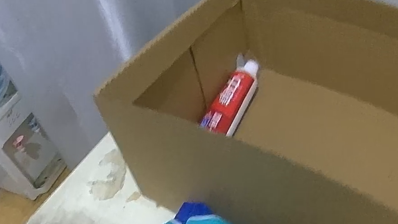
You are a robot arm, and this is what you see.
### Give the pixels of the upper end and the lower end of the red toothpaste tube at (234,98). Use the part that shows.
(255,61) and (213,134)

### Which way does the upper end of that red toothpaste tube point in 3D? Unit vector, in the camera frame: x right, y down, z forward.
x=0.46, y=-0.69, z=0.55

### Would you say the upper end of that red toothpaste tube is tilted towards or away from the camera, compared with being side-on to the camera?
away

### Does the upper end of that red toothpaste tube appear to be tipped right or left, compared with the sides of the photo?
right

